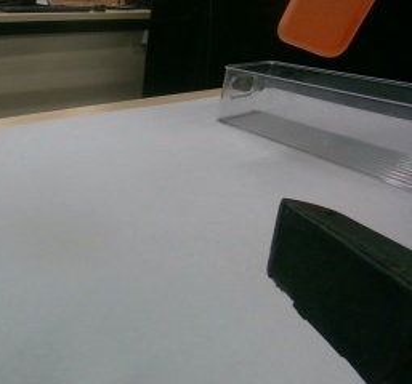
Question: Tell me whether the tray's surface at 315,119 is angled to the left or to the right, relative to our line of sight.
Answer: Left

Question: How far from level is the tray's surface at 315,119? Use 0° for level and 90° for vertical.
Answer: 87 degrees

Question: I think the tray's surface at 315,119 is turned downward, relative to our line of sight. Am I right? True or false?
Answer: True

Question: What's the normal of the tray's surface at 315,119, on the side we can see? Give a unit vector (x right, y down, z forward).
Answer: [-0.67, 0.28, -0.69]

